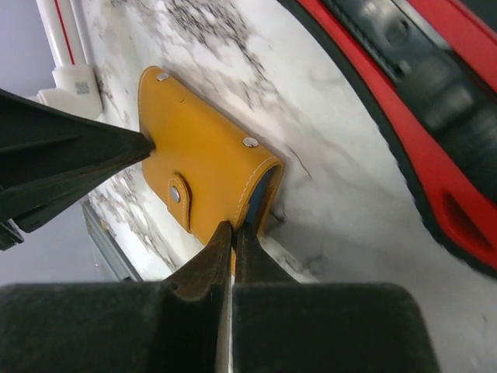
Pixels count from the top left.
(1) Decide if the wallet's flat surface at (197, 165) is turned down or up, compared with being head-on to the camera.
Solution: Down.
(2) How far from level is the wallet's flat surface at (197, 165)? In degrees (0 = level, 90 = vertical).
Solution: 2°.
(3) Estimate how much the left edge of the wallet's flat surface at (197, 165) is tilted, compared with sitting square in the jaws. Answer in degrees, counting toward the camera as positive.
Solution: -49
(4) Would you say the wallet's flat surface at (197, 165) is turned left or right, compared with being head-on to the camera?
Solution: Left.
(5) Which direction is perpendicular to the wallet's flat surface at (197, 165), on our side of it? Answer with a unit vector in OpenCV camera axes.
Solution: [-0.76, 0.26, -0.60]
